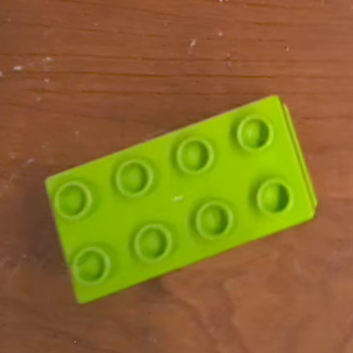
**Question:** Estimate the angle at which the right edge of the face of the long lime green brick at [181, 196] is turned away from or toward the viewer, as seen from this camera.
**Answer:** 12° toward the viewer.

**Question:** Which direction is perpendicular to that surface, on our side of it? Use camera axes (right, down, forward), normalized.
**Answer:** [-0.22, 0.07, -0.97]

